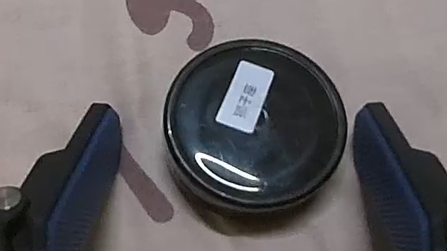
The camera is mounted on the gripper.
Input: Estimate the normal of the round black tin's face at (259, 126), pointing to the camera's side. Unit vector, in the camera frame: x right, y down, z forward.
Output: [0.10, -0.35, -0.93]
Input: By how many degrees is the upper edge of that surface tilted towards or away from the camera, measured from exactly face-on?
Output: 21° away from the camera
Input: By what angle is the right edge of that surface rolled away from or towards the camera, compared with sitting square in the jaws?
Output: 6° away from the camera
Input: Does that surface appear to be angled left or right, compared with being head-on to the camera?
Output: right
